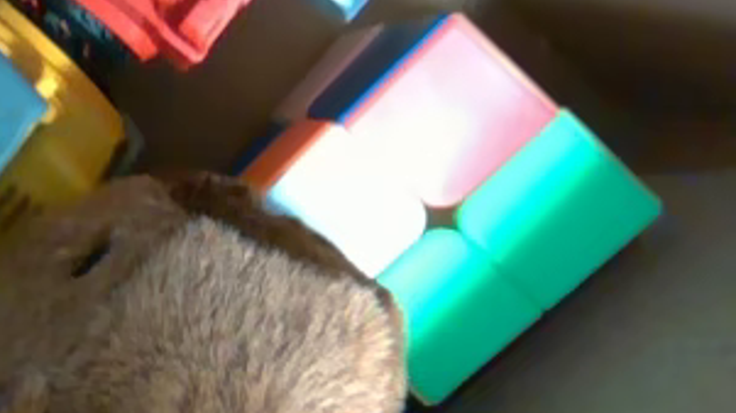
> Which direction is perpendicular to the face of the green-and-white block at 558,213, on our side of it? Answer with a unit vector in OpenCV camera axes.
x=0.39, y=0.09, z=-0.92
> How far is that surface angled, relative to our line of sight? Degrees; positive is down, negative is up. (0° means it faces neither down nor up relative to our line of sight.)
7
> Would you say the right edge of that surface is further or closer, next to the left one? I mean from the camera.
Further.
